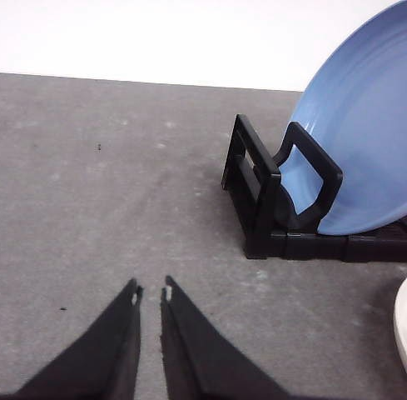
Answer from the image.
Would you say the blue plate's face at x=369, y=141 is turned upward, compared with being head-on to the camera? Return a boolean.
true
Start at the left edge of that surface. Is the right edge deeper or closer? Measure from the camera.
closer
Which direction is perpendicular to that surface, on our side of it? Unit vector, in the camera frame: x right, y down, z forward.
(-0.86, -0.34, -0.39)
